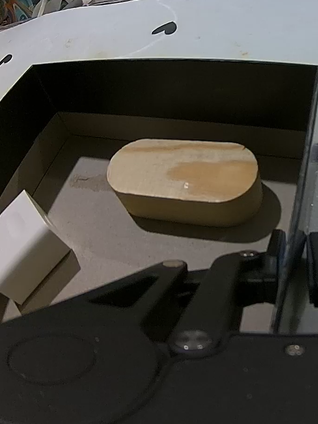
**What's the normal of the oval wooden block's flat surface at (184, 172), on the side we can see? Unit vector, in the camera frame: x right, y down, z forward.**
(-0.34, -0.49, -0.80)

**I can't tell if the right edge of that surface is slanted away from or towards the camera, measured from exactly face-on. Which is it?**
towards

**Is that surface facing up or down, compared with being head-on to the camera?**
up

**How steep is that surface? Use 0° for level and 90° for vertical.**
2 degrees

